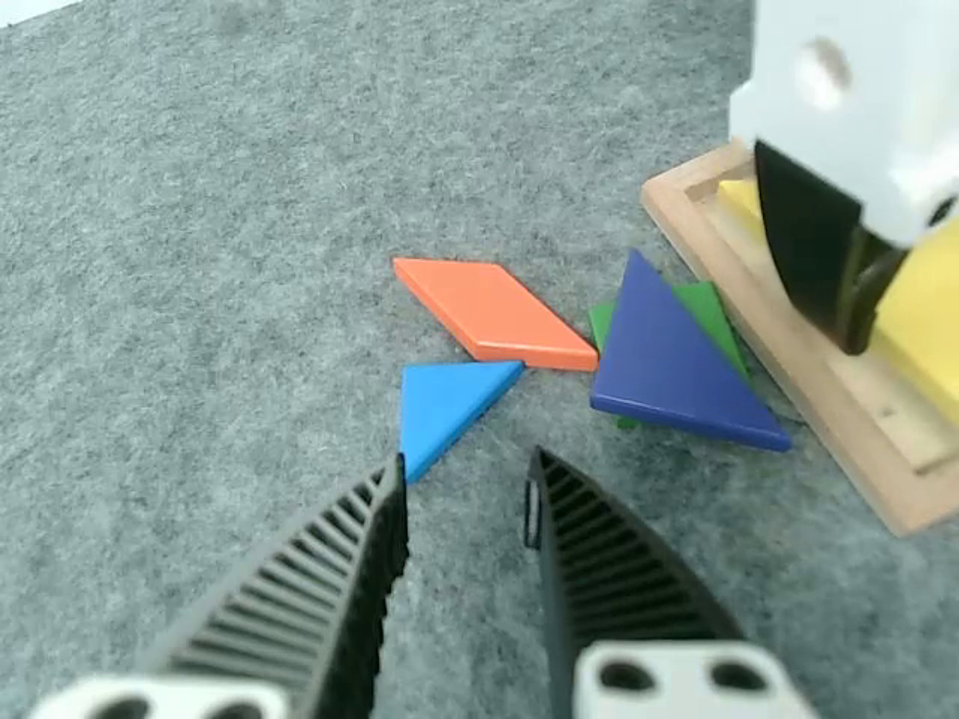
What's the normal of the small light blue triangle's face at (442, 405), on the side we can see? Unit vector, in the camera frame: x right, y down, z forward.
[-0.14, -0.48, -0.87]
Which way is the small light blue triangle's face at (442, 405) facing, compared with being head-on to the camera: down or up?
Up
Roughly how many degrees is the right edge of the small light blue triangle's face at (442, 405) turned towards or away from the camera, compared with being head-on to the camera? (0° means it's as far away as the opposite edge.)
12 deg towards the camera
